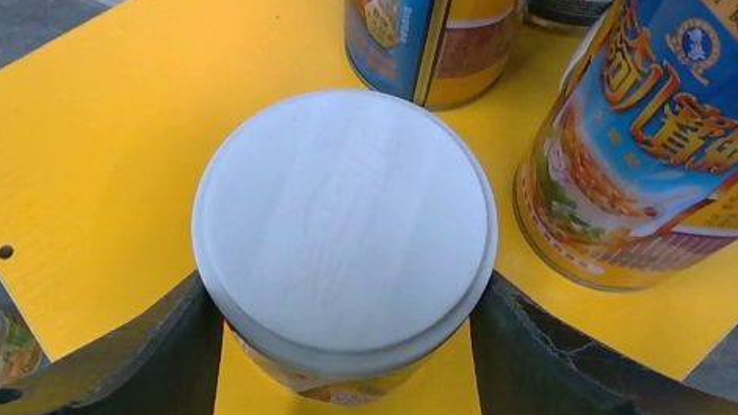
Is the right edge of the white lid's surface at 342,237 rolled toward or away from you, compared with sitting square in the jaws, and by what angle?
0 degrees
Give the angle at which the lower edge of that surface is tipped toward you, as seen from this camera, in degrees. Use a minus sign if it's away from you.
11
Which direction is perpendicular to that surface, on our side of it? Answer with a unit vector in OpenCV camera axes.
(0.03, -0.23, -0.97)
